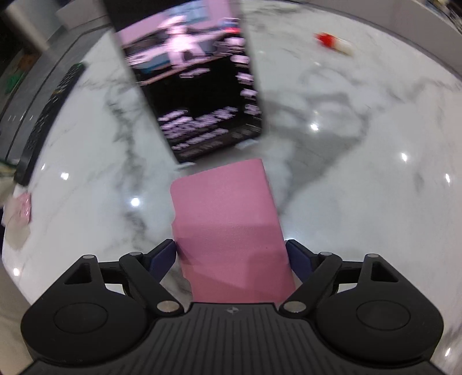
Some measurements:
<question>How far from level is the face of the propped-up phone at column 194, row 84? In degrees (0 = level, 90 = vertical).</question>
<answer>61 degrees</answer>
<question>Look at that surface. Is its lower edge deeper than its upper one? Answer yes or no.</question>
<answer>Yes</answer>
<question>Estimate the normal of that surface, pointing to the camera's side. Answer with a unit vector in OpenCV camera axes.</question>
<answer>[0.17, 0.68, -0.71]</answer>
